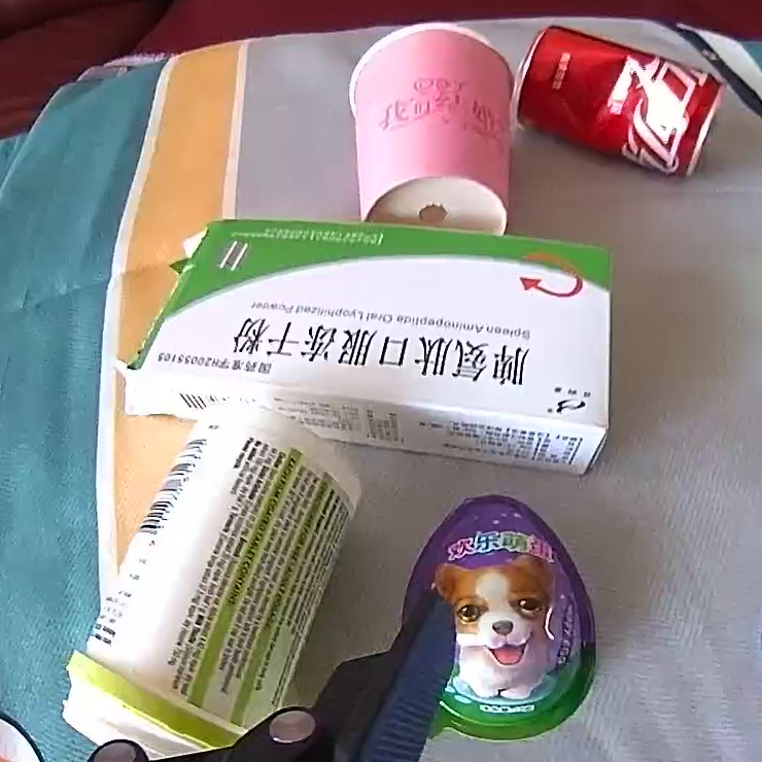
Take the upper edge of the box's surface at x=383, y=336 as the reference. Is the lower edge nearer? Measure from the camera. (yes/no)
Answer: Yes.
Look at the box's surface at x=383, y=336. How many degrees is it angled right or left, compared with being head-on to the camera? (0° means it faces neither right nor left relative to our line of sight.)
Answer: Left by 4 deg.
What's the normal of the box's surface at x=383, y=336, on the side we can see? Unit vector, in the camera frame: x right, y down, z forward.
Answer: (-0.06, -0.57, -0.82)
